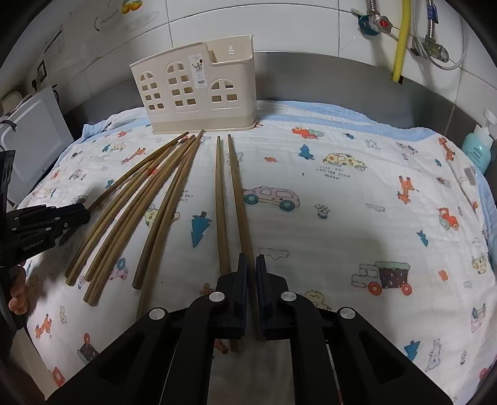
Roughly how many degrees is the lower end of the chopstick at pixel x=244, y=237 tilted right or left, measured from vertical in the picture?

8 degrees right

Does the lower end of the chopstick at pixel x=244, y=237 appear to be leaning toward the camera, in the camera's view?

yes

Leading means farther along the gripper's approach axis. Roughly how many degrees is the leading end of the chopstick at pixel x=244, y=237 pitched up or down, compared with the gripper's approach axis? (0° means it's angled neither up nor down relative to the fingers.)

36 degrees up

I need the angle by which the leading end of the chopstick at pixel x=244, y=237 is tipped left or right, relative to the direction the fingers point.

10 degrees left

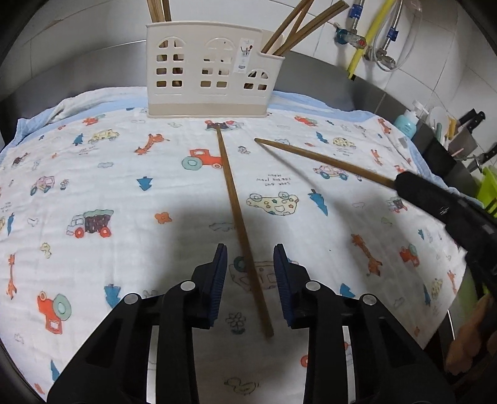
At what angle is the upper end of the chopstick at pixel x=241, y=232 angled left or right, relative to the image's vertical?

14 degrees left

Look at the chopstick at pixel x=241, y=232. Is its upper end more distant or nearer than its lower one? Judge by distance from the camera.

more distant

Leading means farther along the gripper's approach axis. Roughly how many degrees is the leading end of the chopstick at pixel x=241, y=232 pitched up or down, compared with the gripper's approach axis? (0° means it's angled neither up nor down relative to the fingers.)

39 degrees up

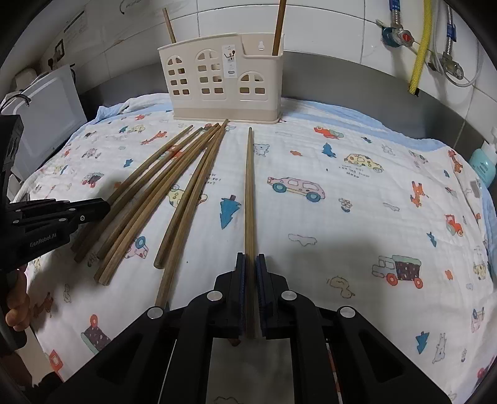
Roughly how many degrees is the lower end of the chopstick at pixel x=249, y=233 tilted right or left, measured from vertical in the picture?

0 degrees

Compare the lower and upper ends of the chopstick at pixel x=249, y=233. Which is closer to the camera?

lower

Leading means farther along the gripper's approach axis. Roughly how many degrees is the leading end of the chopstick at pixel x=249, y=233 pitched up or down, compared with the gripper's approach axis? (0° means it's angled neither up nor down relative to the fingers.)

37 degrees up

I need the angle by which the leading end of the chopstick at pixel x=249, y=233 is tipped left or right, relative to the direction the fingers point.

0 degrees

